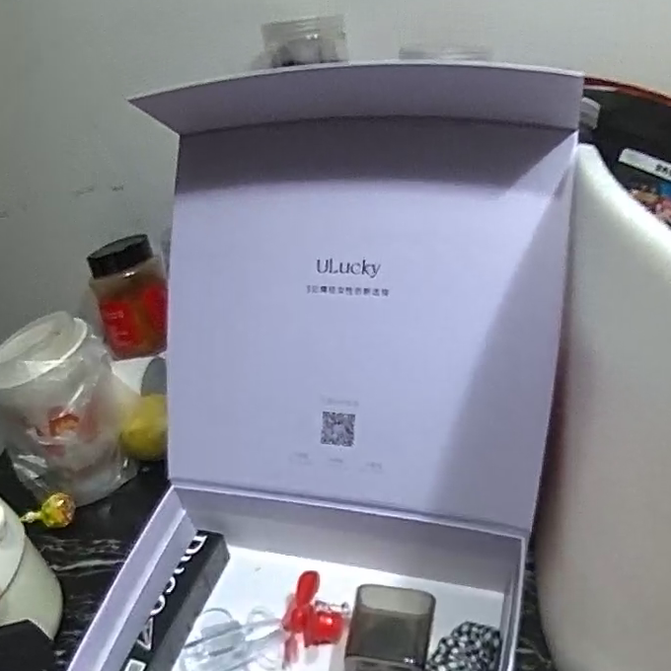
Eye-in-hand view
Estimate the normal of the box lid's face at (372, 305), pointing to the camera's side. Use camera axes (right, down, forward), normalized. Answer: [-0.31, 0.02, -0.95]
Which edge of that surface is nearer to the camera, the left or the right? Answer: Right.
